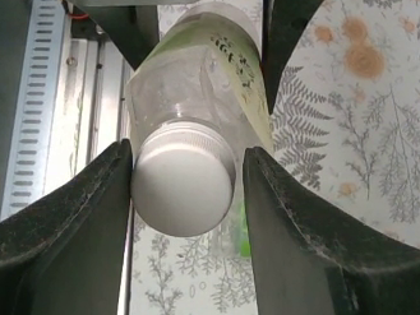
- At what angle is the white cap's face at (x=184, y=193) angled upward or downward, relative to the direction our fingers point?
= 33 degrees upward
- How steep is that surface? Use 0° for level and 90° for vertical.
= 39 degrees
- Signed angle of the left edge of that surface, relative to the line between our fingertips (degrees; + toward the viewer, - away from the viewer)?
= 1
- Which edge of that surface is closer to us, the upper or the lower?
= the upper edge
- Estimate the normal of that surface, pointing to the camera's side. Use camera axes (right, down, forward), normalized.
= [0.04, 0.40, -0.91]
